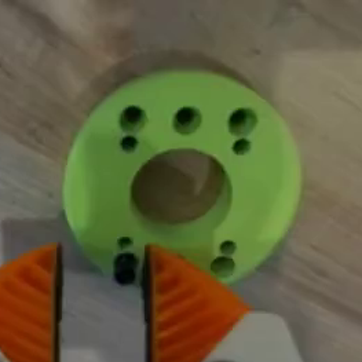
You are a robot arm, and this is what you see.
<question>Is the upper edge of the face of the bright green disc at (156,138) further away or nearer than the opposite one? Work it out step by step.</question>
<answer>Normal (right, down, forward): [0.10, 0.31, -0.95]
Result: Nearer</answer>
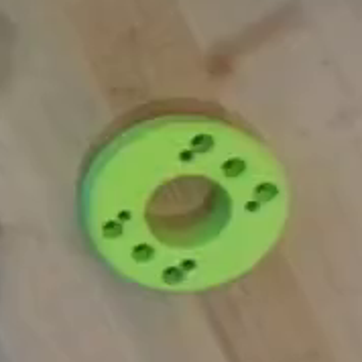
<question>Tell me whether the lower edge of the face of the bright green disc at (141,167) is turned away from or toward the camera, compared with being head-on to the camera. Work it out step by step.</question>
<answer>Normal (right, down, forward): [0.32, 0.35, -0.88]
Result: Away</answer>
